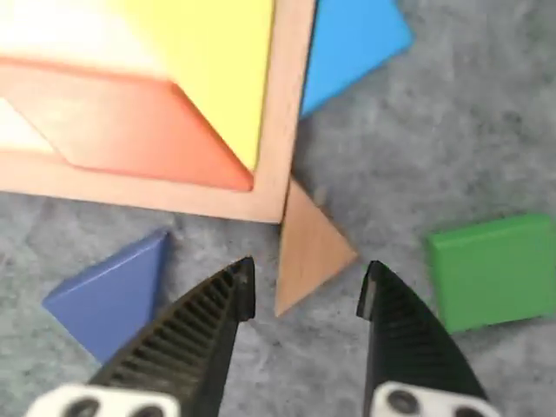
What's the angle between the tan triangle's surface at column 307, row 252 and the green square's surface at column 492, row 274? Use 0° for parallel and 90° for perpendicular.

12°.

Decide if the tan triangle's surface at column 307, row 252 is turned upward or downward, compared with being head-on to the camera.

Downward.

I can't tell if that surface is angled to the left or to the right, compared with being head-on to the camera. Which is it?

To the right.

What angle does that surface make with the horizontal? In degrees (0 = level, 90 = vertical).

11°.

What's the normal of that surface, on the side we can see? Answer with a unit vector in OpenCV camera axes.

(0.17, 0.38, -0.91)

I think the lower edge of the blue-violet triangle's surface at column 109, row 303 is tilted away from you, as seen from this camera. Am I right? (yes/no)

Yes.

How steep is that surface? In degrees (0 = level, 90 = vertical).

2°.

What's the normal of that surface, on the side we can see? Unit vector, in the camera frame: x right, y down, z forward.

(0.02, 0.36, -0.93)

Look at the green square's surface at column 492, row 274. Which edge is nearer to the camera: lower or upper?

The upper edge.

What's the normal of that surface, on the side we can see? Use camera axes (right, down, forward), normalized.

(-0.04, 0.36, -0.93)

